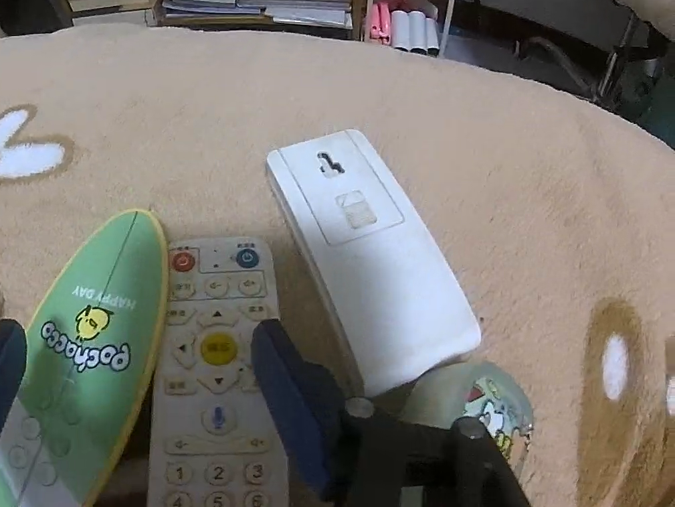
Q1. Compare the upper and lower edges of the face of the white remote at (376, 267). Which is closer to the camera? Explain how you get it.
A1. Normal (right, down, forward): (0.13, -0.51, -0.85)
Result: the lower edge

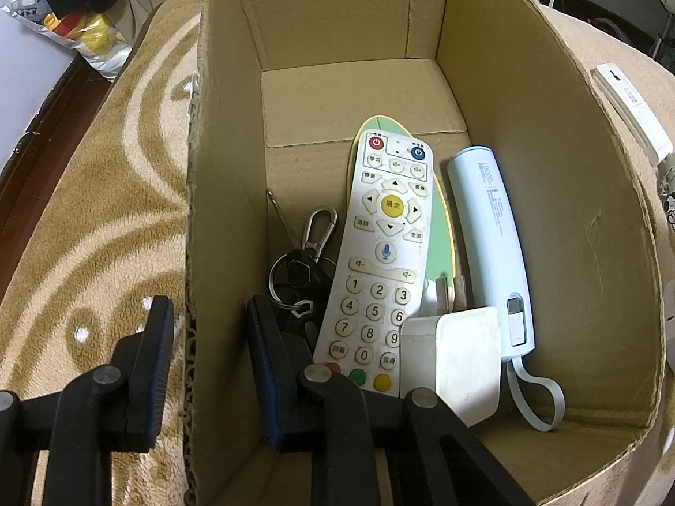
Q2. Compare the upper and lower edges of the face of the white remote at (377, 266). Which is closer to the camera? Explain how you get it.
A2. Normal (right, down, forward): (0.07, -0.34, -0.94)
Result: the lower edge

